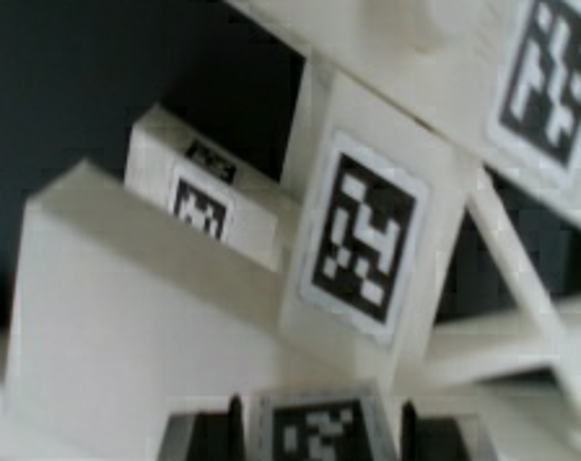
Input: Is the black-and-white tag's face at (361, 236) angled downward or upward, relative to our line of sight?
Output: Down.
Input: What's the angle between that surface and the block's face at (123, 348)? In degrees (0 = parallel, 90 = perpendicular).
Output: 1 deg.
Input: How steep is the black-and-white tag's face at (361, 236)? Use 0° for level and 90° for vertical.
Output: 2 deg.
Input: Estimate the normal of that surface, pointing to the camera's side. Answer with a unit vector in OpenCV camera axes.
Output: [0.05, 0.22, -0.98]
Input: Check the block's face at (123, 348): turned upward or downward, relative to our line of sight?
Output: Down.
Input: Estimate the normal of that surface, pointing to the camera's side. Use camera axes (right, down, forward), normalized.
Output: [0.03, 0.20, -0.98]
